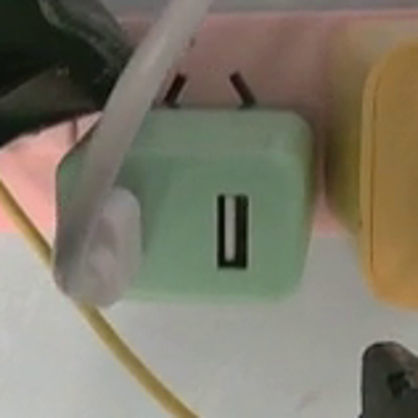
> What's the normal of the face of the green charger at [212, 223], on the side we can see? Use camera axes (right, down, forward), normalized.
x=-0.07, y=0.17, z=-0.98
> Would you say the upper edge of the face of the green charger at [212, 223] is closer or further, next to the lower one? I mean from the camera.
closer
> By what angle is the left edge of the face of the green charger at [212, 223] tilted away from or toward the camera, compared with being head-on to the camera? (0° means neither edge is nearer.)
4 degrees away from the camera
